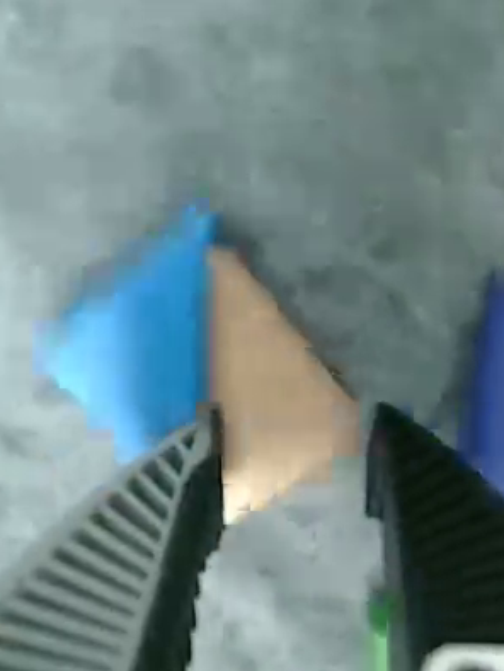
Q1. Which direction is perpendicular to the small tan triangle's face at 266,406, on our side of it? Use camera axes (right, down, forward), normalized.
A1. x=-0.05, y=0.24, z=-0.97

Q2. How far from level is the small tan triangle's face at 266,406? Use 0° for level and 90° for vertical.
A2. 5°

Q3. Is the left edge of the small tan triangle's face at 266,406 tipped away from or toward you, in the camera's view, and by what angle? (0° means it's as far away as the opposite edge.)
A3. away from me by 2°

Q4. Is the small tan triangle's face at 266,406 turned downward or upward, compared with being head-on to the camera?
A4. downward

